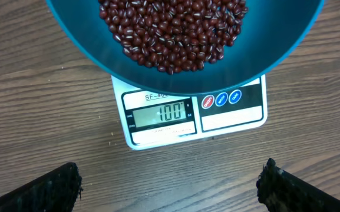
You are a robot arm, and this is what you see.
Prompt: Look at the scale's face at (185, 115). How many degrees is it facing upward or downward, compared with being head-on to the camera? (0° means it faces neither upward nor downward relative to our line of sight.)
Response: 15 degrees down.

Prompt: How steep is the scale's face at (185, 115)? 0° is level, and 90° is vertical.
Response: 7 degrees.

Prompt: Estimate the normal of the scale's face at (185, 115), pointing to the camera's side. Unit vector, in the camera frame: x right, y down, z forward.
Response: x=0.06, y=0.21, z=-0.98

